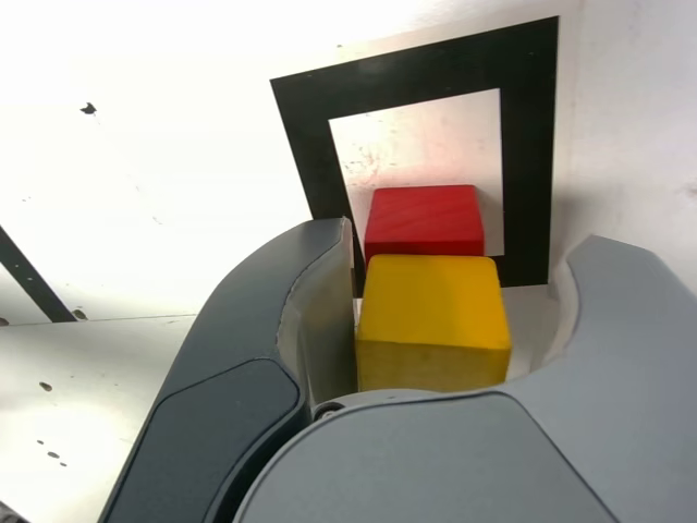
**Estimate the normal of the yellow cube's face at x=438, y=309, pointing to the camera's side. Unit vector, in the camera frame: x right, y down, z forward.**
(-0.13, -0.74, -0.66)

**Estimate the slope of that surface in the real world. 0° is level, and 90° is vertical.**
84°

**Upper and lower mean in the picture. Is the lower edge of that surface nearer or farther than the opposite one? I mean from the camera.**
nearer

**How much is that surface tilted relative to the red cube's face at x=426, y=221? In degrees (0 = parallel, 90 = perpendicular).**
5°

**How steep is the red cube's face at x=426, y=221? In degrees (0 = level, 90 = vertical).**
89°

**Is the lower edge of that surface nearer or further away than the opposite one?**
nearer

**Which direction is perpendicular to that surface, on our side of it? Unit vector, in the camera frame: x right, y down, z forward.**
(-0.13, -0.80, -0.59)

